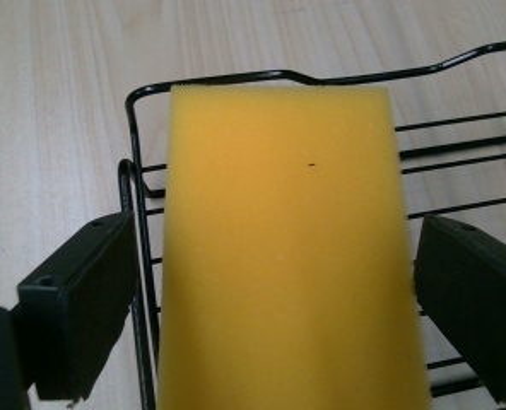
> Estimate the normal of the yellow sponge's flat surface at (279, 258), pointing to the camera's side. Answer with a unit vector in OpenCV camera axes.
x=0.06, y=-0.29, z=-0.96
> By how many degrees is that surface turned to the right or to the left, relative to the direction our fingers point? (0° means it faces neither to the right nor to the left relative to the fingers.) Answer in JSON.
{"direction": "right", "degrees": 1}
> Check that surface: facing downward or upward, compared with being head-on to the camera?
Up.
